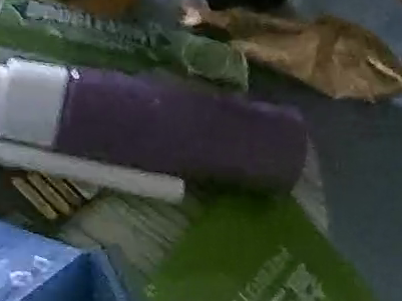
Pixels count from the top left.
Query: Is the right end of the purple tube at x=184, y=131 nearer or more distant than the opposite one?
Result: more distant
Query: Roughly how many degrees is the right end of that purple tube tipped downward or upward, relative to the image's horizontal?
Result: downward by 12°
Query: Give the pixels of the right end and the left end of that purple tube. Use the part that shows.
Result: x=306, y=157 and x=60, y=105
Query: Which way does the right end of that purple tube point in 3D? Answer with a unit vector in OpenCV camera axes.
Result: (0.89, 0.18, 0.41)
